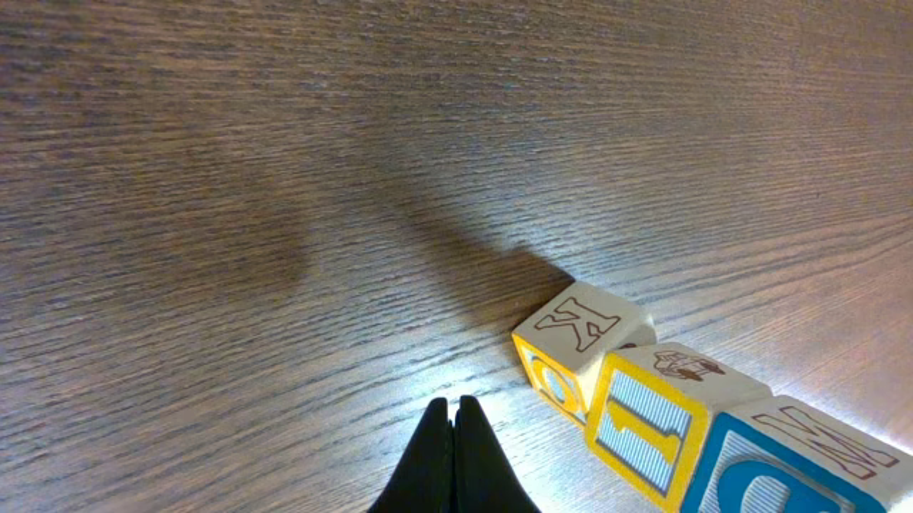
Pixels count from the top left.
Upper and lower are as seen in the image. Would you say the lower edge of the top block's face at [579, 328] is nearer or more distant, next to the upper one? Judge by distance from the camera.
Nearer
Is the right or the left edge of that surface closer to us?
Right
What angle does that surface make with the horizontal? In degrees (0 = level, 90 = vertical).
90°
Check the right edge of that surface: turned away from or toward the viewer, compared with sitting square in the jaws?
Toward
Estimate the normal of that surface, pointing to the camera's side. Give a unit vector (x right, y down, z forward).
(-0.35, -0.80, -0.49)
